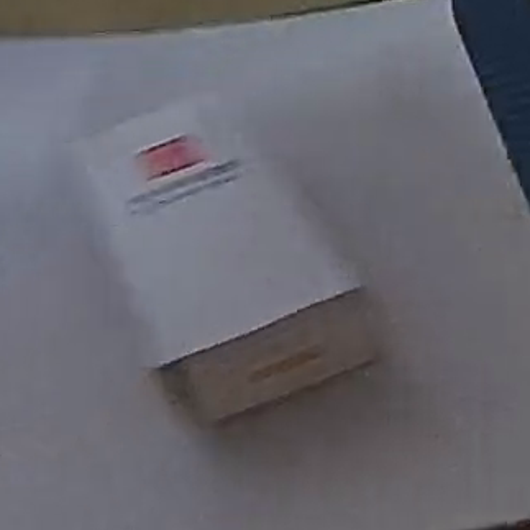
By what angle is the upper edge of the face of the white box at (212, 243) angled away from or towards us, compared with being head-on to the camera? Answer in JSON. {"direction": "away", "degrees": 43}
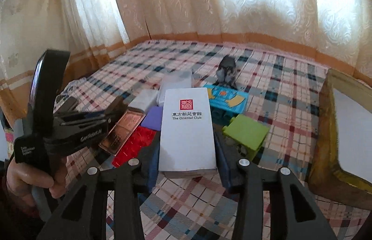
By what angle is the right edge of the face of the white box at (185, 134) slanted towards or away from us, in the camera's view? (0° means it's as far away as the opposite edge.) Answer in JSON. {"direction": "towards", "degrees": 5}
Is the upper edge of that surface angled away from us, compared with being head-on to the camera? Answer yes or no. Yes
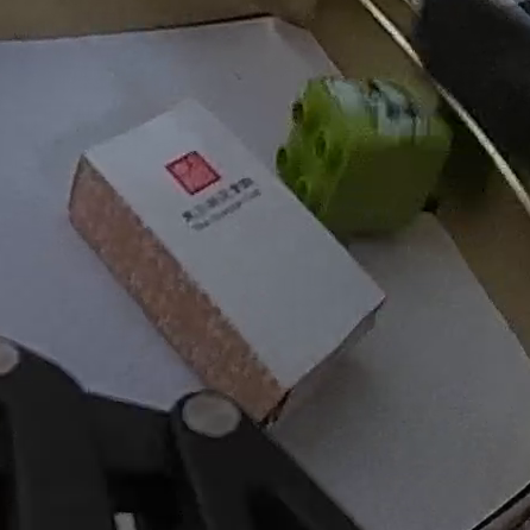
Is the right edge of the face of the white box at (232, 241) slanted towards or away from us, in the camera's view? Away
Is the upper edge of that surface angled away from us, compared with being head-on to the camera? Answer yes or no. Yes
